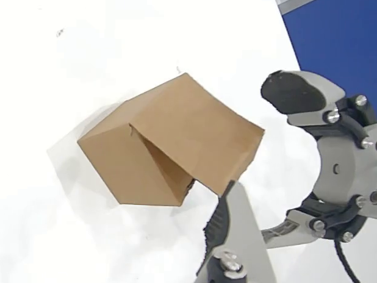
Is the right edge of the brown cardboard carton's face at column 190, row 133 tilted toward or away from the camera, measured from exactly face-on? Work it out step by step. Normal (right, down, forward): [0.47, -0.56, -0.69]
Result: Away from the camera.
